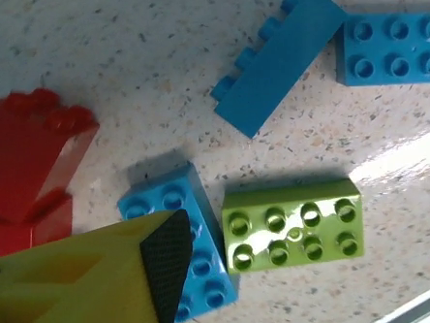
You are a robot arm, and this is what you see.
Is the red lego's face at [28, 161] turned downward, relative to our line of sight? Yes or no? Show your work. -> Normal (right, down, forward): (-0.06, 0.28, -0.96)
Result: yes
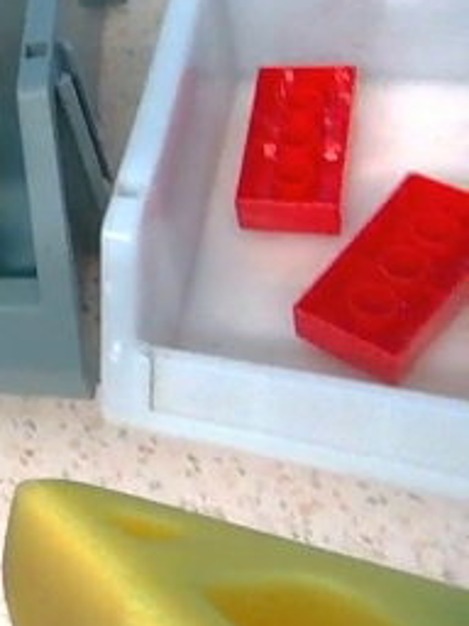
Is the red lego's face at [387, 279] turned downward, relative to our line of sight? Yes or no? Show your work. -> Normal (right, down, forward): (-0.11, -0.47, -0.88)
Result: no
